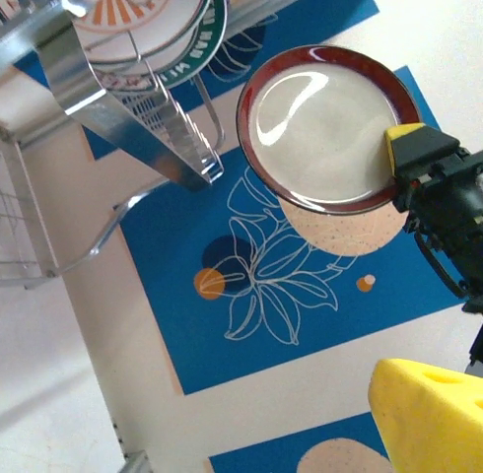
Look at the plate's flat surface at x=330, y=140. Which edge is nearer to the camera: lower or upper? The lower edge
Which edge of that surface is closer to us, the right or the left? The left edge
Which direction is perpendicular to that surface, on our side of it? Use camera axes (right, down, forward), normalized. (0.17, -0.24, -0.96)
